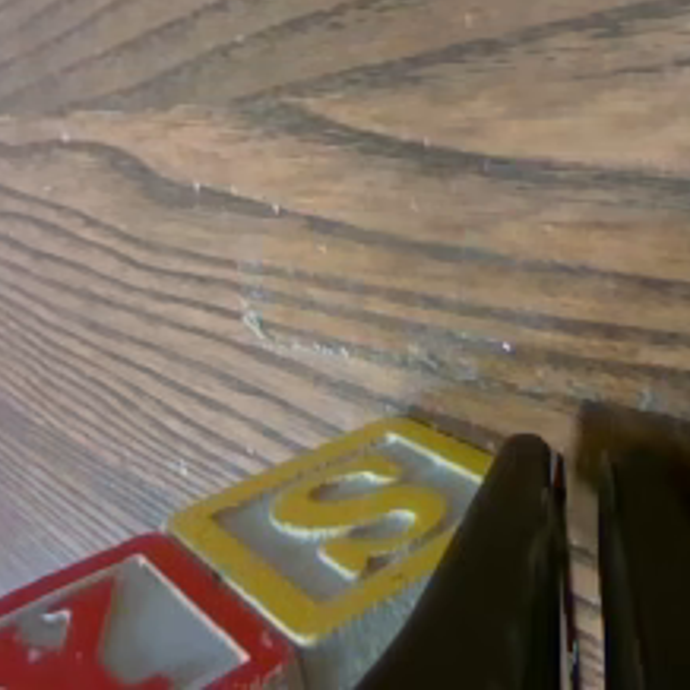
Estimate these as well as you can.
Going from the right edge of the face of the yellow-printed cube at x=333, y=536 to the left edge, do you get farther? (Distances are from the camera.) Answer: Yep
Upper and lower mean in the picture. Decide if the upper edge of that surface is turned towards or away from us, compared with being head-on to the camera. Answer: Away
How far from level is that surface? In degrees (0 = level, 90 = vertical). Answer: 89 degrees
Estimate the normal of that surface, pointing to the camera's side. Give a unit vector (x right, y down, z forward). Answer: x=-0.12, y=-0.94, z=-0.32
